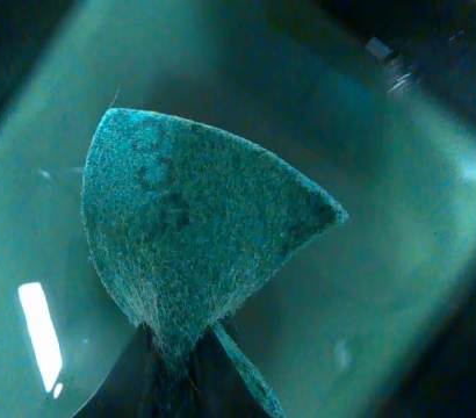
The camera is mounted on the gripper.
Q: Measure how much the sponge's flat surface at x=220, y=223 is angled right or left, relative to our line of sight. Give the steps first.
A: Normal (right, down, forward): [0.25, -0.12, -0.96]
Result: right by 12°
